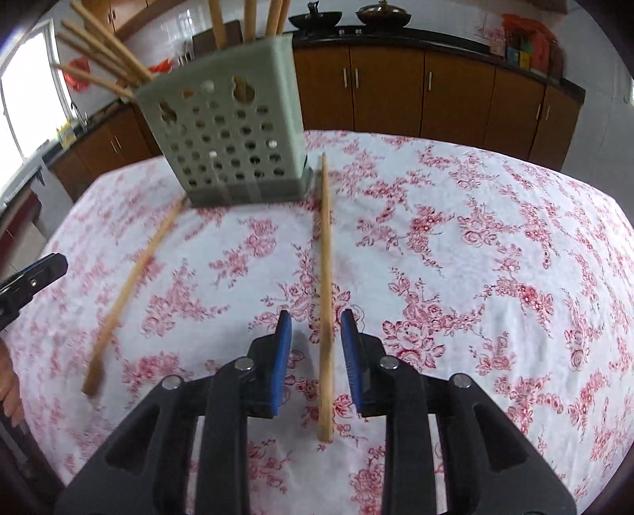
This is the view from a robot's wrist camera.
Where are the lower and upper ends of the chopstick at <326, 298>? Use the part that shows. <325, 441> and <324, 152>
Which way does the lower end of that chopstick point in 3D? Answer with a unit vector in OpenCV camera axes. x=-0.02, y=0.80, z=-0.59
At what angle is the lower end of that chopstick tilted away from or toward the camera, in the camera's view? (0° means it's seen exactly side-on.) 40° toward the camera.
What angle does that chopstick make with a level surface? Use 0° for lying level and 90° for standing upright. 2°.
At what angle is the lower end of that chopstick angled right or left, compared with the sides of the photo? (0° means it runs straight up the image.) 0°.
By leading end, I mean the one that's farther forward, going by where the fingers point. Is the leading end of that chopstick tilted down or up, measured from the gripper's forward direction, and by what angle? 39° up.
